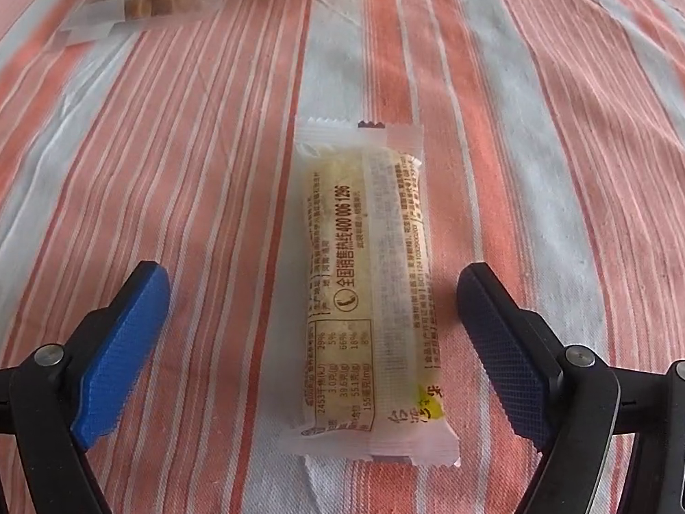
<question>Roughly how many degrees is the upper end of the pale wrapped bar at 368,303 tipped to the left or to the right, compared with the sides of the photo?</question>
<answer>3° to the left.</answer>
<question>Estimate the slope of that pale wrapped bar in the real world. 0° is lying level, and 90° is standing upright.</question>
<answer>2°.</answer>
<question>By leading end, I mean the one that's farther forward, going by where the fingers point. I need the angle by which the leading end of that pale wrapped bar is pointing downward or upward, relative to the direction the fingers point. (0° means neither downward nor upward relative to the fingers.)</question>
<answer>39° upward.</answer>
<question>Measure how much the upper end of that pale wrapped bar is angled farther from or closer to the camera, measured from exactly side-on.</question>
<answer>19° farther from the camera.</answer>
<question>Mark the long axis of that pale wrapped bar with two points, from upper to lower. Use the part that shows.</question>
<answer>356,128 and 373,476</answer>
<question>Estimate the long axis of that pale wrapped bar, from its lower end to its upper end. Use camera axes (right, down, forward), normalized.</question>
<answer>[-0.03, -0.93, 0.37]</answer>
